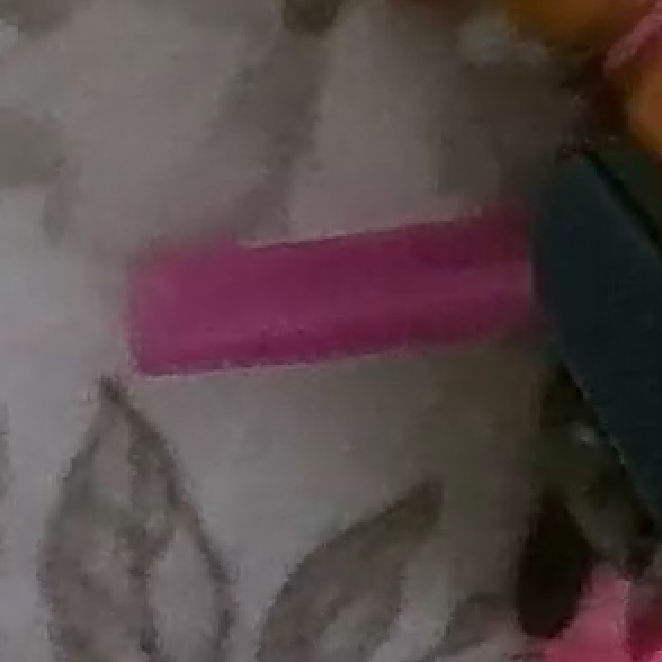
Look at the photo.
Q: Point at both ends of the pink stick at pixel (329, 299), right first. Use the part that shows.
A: (531, 269) and (125, 320)
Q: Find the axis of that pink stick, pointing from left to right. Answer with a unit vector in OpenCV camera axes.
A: [0.99, -0.10, 0.05]
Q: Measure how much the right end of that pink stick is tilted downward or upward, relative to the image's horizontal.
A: 7° up
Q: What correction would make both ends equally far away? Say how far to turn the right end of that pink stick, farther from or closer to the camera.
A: Turn it 3° closer to the camera
